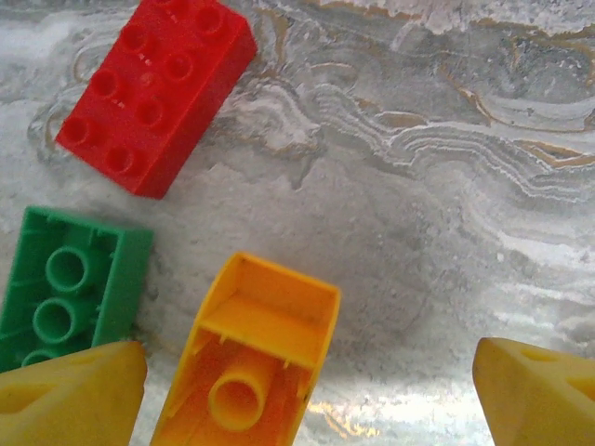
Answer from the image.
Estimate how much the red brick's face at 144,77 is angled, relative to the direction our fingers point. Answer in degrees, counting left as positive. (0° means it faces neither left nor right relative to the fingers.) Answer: 0
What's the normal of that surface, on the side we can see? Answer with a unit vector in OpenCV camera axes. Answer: x=-0.03, y=0.04, z=-1.00
